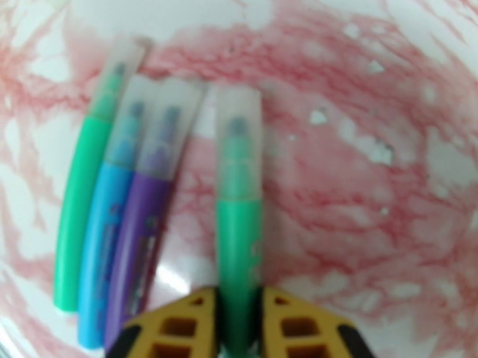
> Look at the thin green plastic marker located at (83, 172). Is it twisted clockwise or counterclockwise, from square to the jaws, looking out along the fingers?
Clockwise.
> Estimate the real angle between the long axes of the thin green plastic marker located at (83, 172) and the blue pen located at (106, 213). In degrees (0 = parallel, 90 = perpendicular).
2 degrees.
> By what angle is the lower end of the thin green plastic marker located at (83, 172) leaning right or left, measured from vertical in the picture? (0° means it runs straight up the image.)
14 degrees left.
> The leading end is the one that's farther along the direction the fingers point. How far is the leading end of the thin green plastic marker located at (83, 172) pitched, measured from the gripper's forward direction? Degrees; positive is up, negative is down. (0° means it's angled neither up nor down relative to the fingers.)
58
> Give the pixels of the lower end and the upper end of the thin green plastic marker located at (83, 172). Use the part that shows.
(65, 311) and (132, 39)
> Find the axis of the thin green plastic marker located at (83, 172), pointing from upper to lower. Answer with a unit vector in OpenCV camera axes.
x=-0.27, y=0.96, z=-0.04
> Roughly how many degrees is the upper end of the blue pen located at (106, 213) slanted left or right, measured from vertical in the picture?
12 degrees right.
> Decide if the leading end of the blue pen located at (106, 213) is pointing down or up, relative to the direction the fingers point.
Up.
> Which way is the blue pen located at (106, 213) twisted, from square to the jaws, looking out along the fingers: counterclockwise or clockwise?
Clockwise.
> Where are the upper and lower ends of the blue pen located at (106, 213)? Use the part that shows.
(146, 77) and (91, 349)
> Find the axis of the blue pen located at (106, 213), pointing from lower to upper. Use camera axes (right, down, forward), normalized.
x=0.28, y=-0.96, z=0.01
